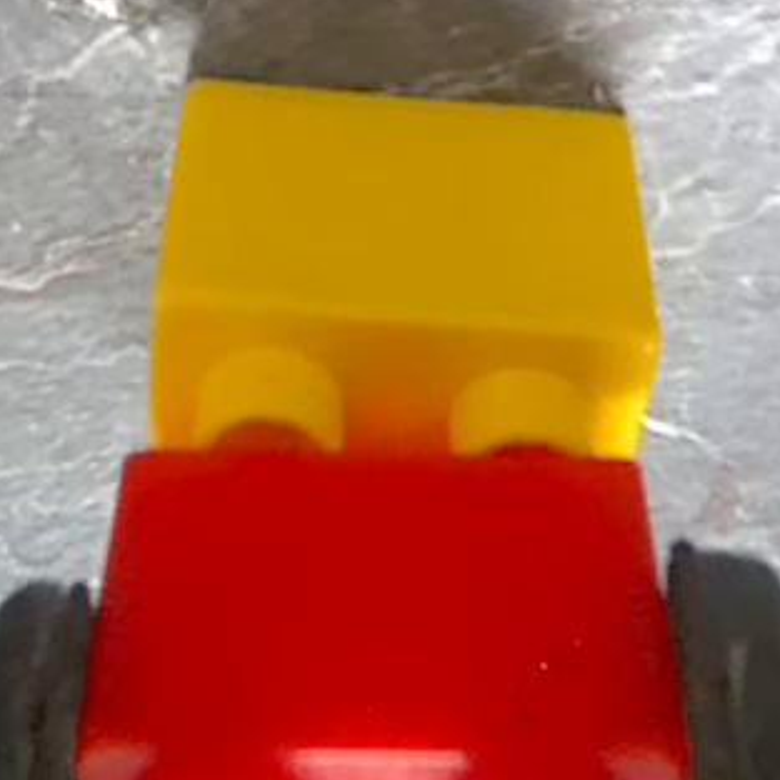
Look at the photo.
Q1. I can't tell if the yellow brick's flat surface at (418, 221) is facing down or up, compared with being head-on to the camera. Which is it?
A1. up

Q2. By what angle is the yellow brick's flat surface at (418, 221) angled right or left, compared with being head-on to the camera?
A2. 6° right

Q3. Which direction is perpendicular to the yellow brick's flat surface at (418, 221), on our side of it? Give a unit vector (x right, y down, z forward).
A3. x=0.07, y=-0.60, z=-0.80

